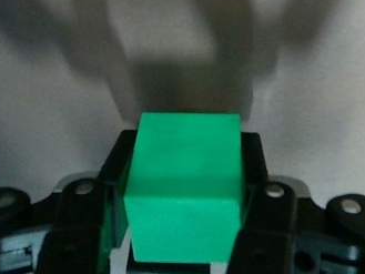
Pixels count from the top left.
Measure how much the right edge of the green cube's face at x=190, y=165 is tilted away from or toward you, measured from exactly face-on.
0 degrees
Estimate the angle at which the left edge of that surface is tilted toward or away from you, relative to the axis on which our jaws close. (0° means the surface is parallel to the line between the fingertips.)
toward by 3 degrees
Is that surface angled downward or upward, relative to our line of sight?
up
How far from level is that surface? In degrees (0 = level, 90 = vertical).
89 degrees
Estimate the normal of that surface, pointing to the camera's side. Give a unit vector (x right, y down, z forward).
(-0.01, -0.66, -0.75)
